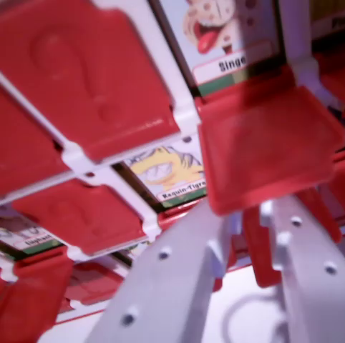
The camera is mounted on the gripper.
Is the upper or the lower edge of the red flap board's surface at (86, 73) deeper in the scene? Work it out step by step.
Normal (right, down, forward): x=0.04, y=0.68, z=-0.73
Result: Lower.

